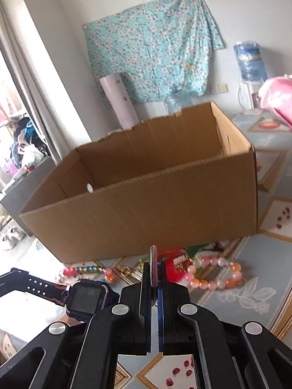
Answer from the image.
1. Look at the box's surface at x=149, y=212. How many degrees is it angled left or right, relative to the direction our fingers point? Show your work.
Normal (right, down, forward): x=-0.11, y=0.63, z=-0.77
Fingers: x=0.05, y=-0.14, z=0.99
Result: Left by 4 degrees
